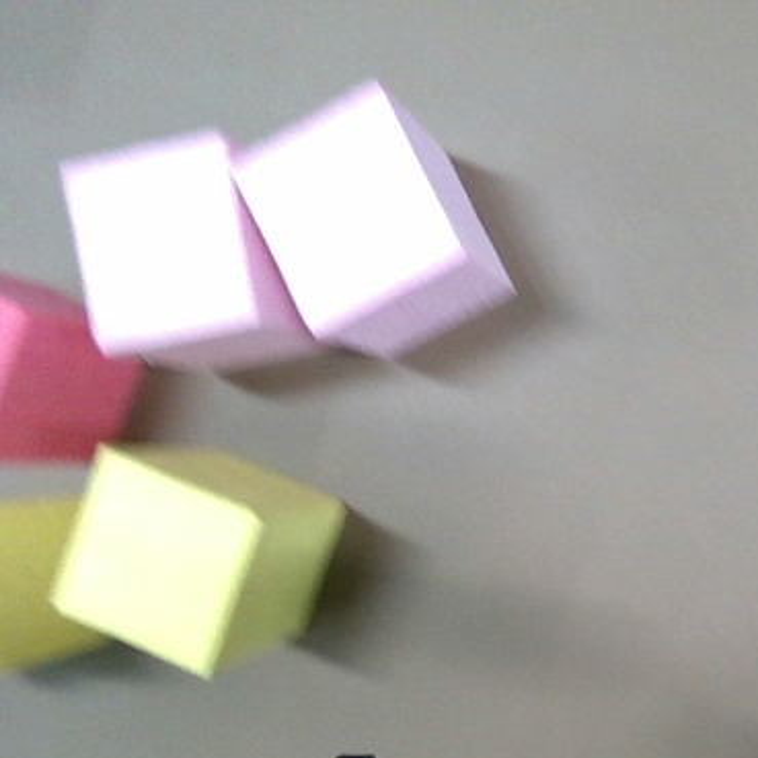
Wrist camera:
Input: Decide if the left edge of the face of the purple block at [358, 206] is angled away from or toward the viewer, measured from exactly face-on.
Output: away from the viewer
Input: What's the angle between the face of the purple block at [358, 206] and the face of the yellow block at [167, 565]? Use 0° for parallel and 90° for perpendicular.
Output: 2 degrees
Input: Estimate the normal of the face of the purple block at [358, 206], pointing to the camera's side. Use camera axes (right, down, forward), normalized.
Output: x=-0.43, y=-0.07, z=-0.90
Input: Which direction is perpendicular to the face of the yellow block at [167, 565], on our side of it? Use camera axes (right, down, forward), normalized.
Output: x=-0.40, y=-0.07, z=-0.91
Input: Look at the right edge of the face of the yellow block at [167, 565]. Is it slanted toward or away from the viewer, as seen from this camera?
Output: toward the viewer
